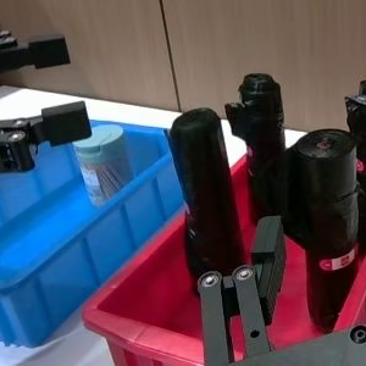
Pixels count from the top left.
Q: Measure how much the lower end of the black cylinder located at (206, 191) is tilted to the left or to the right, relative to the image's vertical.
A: 10° to the right
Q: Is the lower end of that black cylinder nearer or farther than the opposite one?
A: farther
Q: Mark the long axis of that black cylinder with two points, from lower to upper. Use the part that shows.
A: (222, 276) and (192, 110)
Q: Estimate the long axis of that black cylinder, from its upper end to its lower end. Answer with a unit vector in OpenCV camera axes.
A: (0.19, 0.85, 0.48)
